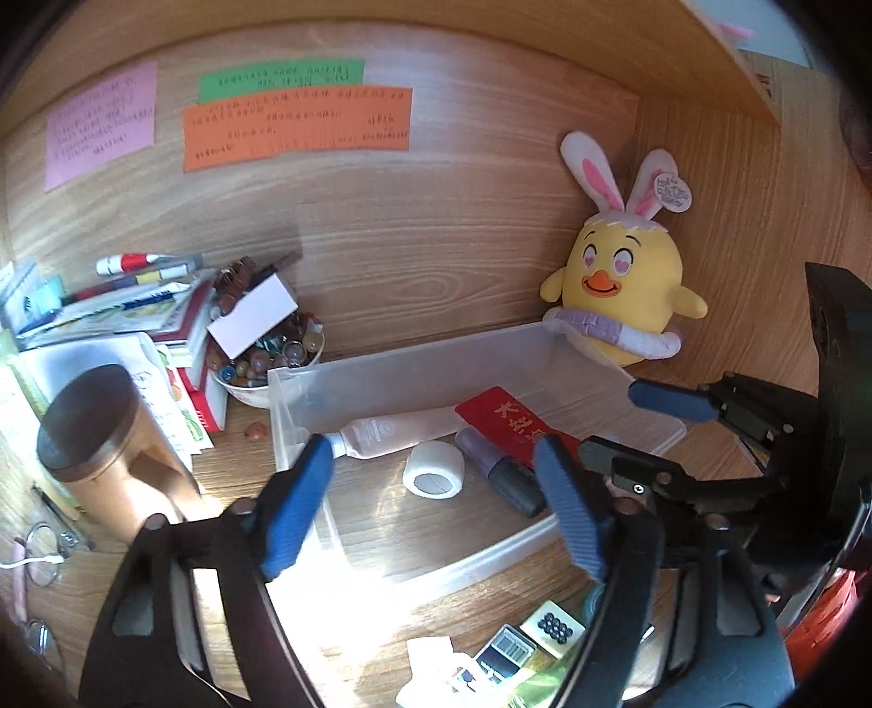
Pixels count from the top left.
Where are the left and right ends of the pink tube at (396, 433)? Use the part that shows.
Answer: (329, 447) and (462, 417)
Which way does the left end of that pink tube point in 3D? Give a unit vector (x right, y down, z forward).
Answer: (-0.91, 0.15, -0.39)
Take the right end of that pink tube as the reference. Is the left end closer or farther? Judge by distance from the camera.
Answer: Closer
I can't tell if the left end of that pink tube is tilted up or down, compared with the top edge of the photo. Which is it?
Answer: Down
